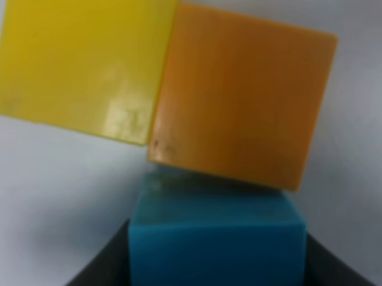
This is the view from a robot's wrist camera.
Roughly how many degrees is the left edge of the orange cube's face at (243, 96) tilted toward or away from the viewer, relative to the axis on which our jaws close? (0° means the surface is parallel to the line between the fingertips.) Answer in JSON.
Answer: {"direction": "away", "degrees": 2}
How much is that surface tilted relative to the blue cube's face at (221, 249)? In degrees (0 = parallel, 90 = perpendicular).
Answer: 2 degrees
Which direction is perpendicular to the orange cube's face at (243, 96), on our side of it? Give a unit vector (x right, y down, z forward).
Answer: x=0.00, y=0.16, z=-0.99
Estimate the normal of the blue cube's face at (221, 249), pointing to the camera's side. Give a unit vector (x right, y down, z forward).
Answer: x=0.03, y=0.16, z=-0.99
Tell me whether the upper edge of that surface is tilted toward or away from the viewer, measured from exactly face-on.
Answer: toward
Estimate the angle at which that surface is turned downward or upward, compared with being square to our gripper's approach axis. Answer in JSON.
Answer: {"direction": "up", "degrees": 14}
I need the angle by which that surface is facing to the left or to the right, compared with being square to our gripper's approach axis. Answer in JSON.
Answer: {"direction": "none", "degrees": 0}
